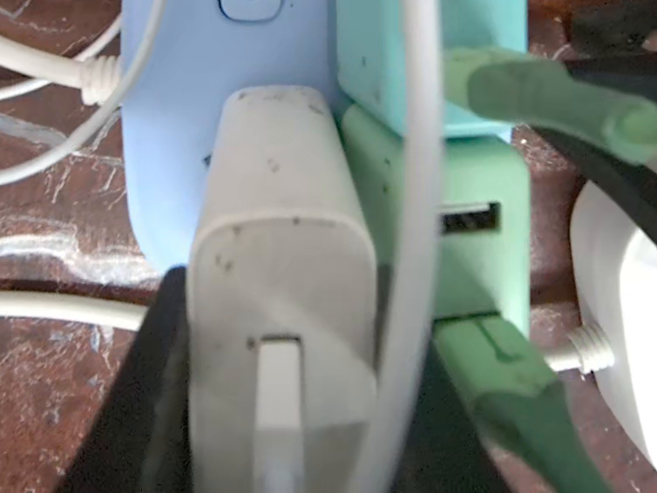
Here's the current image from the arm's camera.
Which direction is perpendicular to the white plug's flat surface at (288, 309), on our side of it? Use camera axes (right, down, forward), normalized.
[0.09, 0.44, -0.89]
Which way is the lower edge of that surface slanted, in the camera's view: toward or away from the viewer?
Away
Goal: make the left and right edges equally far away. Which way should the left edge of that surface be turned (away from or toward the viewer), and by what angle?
Turn it away from the viewer by 2°
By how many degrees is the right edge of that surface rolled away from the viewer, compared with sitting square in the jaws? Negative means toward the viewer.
1
